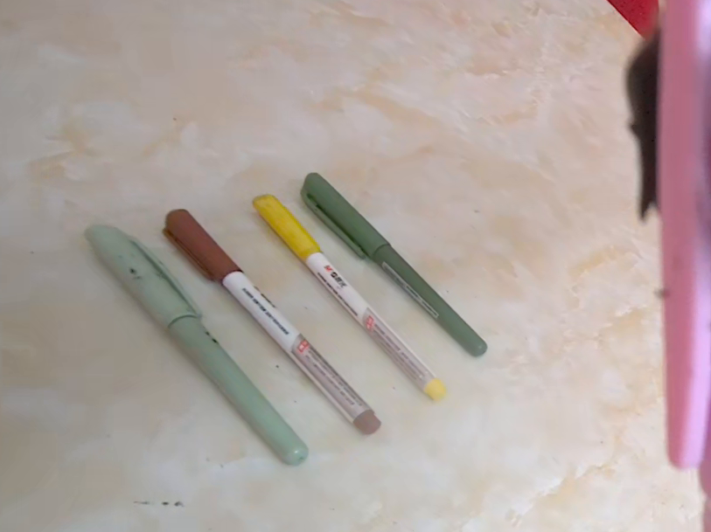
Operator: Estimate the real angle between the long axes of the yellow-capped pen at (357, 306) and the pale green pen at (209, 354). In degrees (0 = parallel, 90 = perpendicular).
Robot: 2 deg.
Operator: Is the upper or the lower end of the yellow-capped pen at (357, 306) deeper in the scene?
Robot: The upper end.
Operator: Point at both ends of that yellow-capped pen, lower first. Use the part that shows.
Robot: (440, 398) and (258, 196)
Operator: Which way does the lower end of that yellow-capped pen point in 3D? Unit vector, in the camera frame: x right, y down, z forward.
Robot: x=0.53, y=0.65, z=-0.54
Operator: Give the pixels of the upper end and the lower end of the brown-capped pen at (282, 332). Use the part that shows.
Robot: (168, 213) and (376, 430)
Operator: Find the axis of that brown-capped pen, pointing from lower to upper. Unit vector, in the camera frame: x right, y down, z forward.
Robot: x=-0.56, y=-0.64, z=0.53
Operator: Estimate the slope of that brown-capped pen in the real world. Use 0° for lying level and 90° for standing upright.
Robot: 0 deg.
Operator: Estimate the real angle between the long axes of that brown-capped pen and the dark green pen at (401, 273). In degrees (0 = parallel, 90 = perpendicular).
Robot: 4 deg.
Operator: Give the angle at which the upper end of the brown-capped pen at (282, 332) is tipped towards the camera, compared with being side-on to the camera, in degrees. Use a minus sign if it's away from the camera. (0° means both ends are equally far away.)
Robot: -32
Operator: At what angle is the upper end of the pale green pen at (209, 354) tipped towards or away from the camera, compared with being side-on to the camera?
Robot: Away from the camera by 32 deg.
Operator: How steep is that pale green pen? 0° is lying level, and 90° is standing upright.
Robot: 3 deg.
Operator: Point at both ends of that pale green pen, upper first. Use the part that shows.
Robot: (99, 223) and (300, 463)
